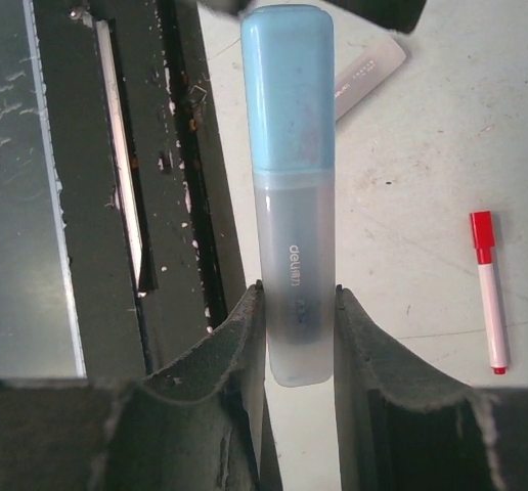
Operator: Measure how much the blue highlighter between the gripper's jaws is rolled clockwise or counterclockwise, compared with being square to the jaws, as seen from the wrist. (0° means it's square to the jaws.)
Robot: 1° counterclockwise.
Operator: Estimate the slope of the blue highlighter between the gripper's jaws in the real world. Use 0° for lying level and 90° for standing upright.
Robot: 21°.
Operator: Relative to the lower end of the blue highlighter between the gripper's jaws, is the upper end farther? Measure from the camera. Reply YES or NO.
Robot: NO
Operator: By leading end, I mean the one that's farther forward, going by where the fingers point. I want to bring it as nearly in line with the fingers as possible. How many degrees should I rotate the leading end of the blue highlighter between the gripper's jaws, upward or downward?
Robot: Turn it 59° downward.
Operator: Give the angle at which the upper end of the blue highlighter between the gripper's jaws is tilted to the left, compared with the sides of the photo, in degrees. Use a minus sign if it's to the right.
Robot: 1
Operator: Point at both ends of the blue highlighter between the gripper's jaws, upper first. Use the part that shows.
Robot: 293,5 and 302,385
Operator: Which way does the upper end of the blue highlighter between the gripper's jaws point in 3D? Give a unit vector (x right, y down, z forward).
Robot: (-0.05, -0.94, -0.34)
